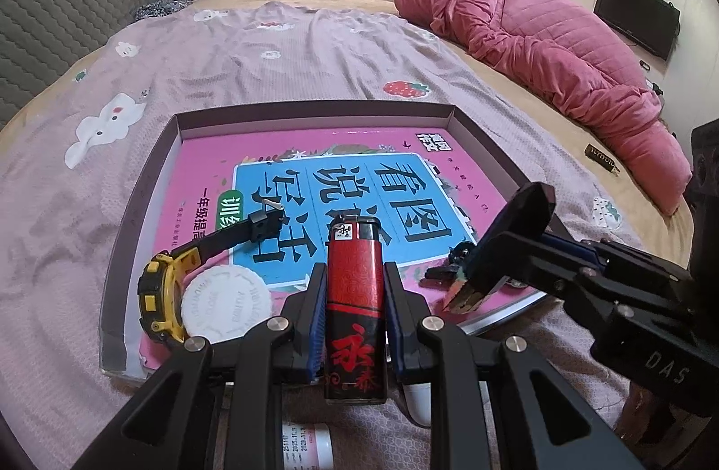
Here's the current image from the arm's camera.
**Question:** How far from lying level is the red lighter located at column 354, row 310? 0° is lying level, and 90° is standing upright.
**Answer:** 10 deg.

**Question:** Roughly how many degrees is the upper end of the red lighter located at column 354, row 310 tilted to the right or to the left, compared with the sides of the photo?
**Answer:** 0 deg.

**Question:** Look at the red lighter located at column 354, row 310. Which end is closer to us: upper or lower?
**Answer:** Lower.

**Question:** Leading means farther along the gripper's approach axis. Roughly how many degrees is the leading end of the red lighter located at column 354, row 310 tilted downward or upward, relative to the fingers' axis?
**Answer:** 42 deg up.

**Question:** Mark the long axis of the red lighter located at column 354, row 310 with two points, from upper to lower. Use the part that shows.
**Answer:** column 355, row 215 and column 354, row 404

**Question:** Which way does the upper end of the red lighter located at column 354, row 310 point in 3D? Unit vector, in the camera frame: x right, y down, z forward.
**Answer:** x=0.00, y=-0.91, z=0.42

